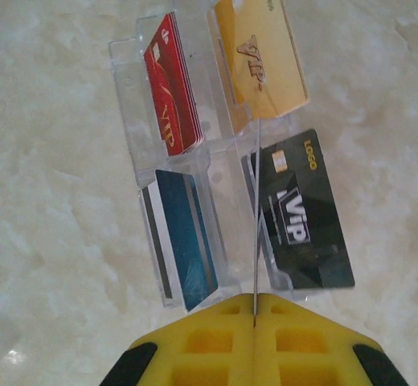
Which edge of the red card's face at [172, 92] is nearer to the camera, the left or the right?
right
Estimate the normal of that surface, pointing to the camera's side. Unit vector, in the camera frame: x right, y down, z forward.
x=-0.85, y=0.14, z=-0.51
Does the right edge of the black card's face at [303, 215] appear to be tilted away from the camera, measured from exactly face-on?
no
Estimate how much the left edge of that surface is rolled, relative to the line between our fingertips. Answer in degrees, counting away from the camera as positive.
38
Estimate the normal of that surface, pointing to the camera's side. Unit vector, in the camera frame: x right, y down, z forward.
x=-0.73, y=0.08, z=-0.68
